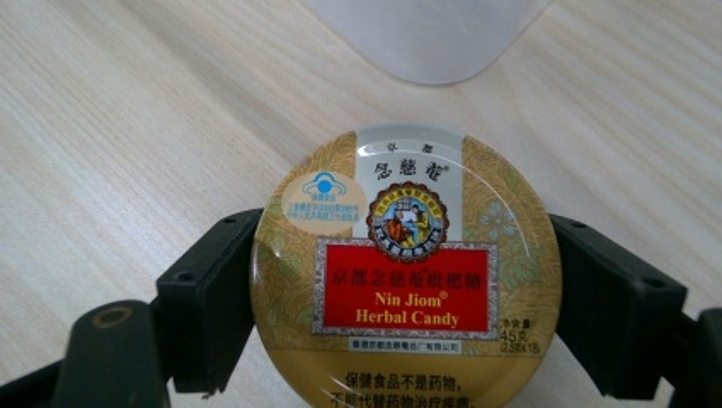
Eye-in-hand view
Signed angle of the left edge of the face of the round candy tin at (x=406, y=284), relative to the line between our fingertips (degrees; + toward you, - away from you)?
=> 0
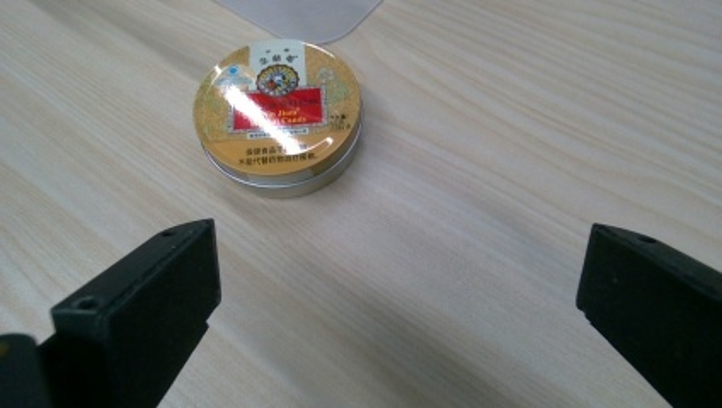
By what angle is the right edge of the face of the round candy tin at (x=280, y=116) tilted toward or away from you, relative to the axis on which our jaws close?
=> 0°
